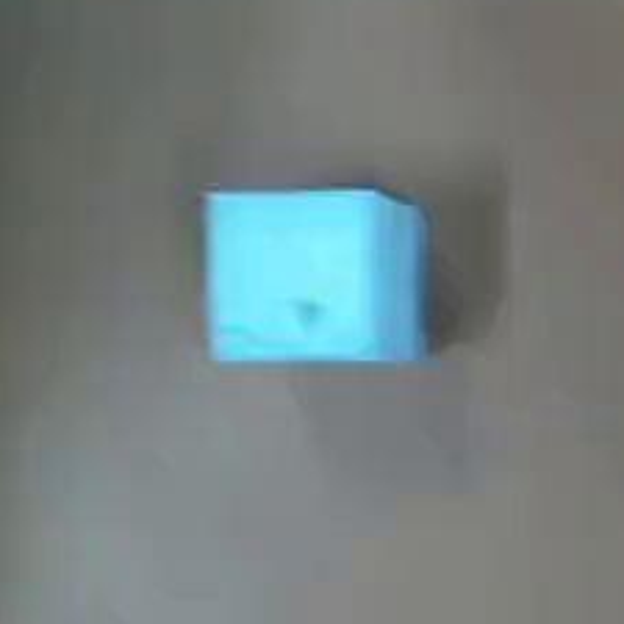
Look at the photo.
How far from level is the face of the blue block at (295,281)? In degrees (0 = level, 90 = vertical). 4°
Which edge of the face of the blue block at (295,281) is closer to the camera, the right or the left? the right edge
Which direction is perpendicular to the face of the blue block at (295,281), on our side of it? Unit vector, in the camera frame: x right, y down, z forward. x=-0.40, y=0.01, z=-0.92
